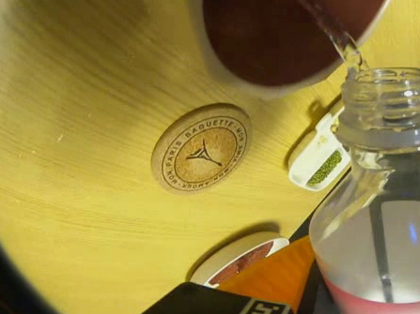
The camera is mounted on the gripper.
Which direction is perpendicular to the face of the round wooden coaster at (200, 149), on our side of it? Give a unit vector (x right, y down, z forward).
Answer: [0.55, 0.58, -0.60]
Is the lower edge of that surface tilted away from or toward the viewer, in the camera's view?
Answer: Away.
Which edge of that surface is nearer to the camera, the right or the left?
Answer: Left.
